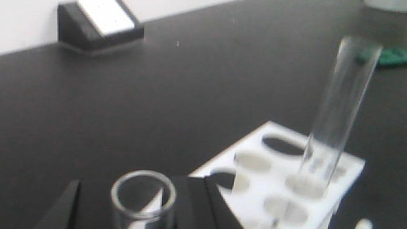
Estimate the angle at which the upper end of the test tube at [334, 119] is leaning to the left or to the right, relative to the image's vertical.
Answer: Right by 19 deg
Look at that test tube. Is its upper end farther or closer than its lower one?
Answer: Closer
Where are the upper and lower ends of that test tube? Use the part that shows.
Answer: [362, 38] and [307, 196]
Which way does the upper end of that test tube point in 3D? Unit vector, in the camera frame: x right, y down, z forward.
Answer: [0.14, -0.87, -0.47]
